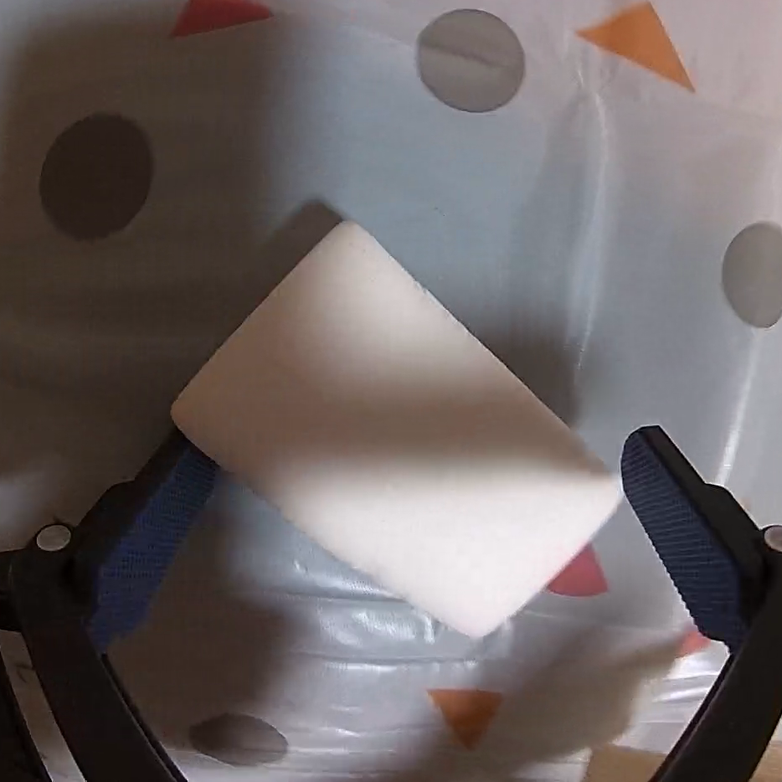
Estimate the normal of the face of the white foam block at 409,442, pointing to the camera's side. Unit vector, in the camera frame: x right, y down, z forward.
(0.13, 0.18, -0.98)
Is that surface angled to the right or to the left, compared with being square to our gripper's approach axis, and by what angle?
10° to the right
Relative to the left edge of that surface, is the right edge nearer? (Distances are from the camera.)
no
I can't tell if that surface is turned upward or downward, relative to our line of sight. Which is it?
downward
